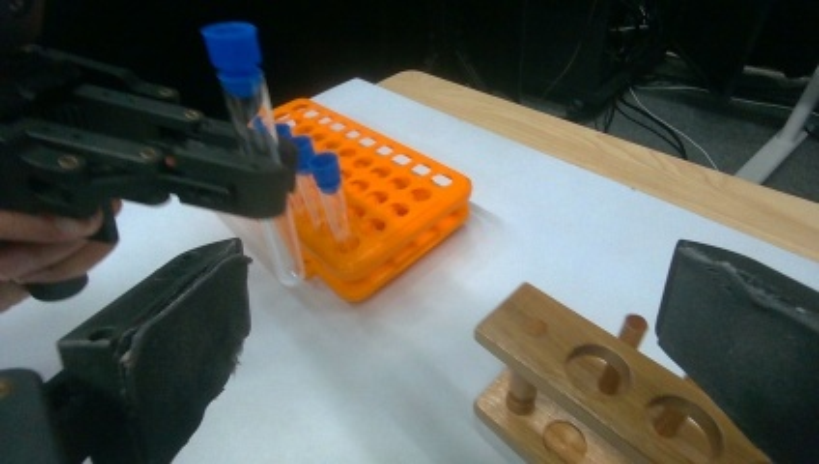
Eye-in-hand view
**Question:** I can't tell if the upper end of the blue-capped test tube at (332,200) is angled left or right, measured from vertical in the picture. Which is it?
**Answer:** Left

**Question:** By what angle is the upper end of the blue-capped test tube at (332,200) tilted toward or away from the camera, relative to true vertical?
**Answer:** 6° toward the camera

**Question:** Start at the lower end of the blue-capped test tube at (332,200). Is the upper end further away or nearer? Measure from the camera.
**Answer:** Nearer

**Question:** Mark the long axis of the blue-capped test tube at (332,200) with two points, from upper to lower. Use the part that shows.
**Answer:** (321,153) and (343,246)

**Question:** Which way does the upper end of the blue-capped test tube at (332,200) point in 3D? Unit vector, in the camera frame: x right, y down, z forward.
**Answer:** x=-0.04, y=-0.66, z=-0.75

